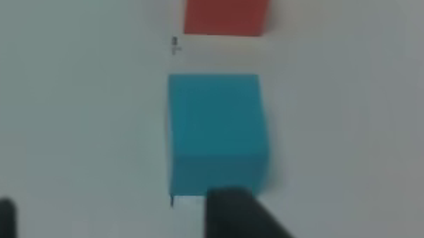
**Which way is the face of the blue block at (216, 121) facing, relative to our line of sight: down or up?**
Up.

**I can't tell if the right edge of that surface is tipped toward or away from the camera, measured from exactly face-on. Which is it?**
Away from the camera.

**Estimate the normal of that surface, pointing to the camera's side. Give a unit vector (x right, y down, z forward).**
[0.12, -0.48, -0.87]

